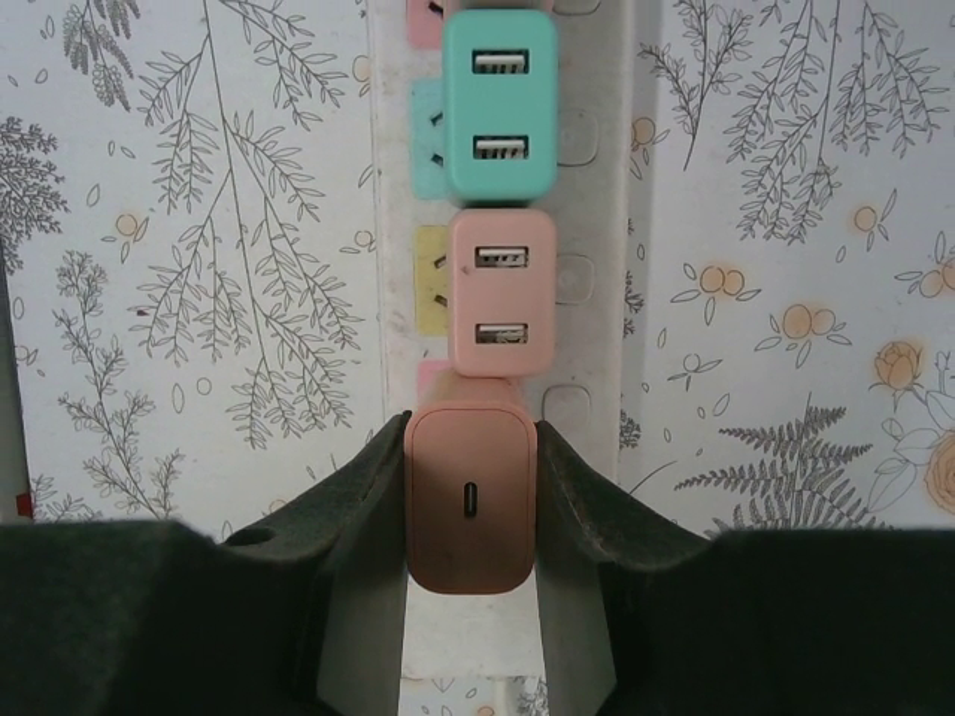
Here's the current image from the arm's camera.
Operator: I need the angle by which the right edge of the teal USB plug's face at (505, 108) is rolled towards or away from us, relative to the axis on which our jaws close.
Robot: 2° away
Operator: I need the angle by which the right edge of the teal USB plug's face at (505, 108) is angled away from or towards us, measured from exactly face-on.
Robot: 4° away
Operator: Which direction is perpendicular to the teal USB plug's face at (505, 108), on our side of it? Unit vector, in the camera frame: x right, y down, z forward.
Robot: (0.02, 0.22, -0.98)
